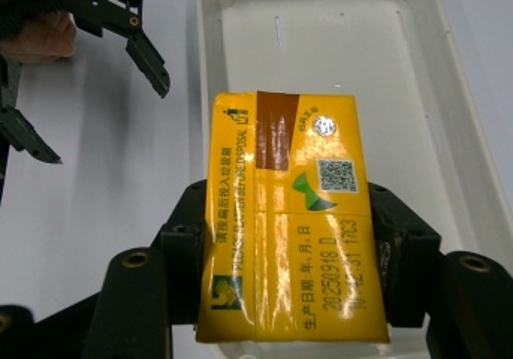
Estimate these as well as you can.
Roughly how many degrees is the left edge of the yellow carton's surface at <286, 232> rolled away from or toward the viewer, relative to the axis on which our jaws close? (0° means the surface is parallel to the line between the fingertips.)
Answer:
away by 1°
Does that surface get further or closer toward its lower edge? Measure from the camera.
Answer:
closer
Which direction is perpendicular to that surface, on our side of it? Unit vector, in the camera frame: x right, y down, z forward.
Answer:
x=0.01, y=-0.33, z=-0.94
